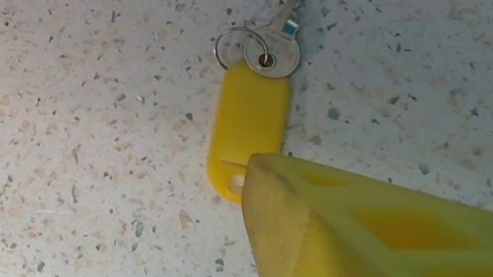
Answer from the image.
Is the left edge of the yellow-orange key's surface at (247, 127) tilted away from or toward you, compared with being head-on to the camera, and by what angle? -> 6° away.
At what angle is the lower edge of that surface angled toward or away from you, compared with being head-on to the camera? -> 0°.
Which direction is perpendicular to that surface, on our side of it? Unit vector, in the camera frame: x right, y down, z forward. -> (-0.11, 0.01, -0.99)
